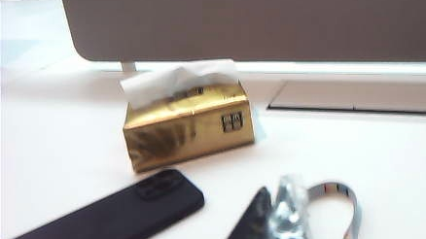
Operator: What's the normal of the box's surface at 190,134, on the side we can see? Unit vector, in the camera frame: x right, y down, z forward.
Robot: [0.12, 0.44, -0.89]
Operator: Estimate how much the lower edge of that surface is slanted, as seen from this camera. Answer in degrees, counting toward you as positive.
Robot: -28
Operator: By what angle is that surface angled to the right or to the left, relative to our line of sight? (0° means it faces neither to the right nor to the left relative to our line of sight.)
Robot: 5° right
